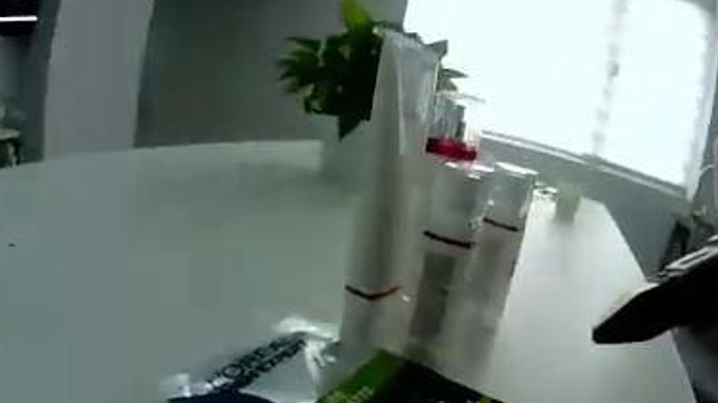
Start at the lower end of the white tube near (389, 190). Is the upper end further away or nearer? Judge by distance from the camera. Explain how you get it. Ends: upper (413, 34); lower (367, 347)
Axis, lower to upper (right, down, forward): x=0.12, y=-0.97, z=-0.20
Result: nearer
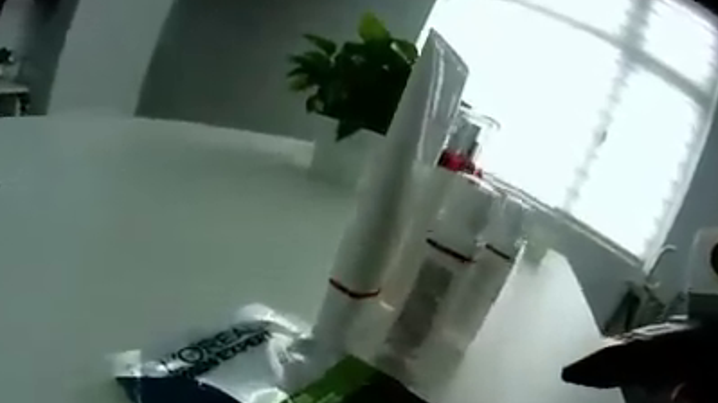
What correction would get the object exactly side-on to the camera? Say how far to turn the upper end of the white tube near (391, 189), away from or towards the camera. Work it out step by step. Ends: upper (455, 39); lower (329, 343)
Axis, lower to upper (right, down, forward): x=0.35, y=-0.92, z=-0.16
Result: turn it away from the camera by 7 degrees
